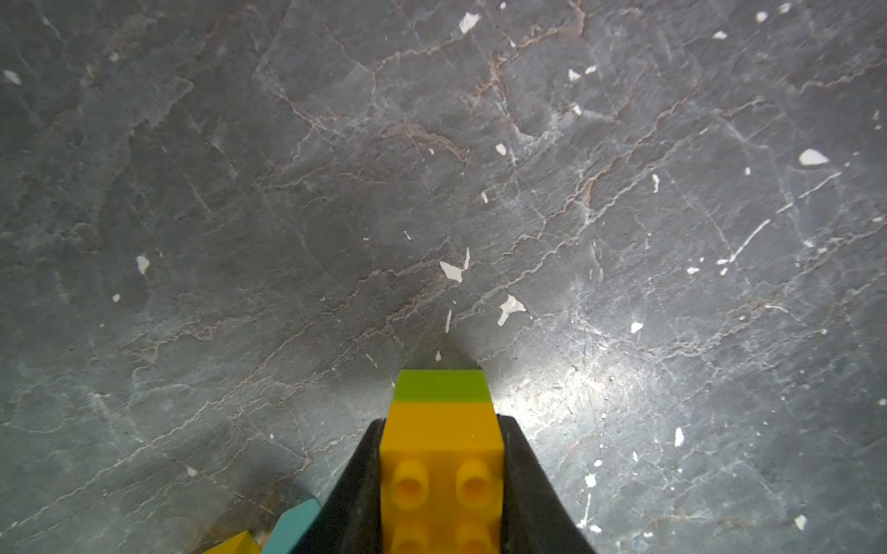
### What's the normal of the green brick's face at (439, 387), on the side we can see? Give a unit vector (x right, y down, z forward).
(0.00, -0.98, -0.19)

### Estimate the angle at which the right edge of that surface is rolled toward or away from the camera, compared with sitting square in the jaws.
0°

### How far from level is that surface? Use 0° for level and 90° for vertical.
90°

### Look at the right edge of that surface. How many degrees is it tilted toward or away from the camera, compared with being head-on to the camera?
0°

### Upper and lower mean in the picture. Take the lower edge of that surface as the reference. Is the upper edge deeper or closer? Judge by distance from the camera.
deeper

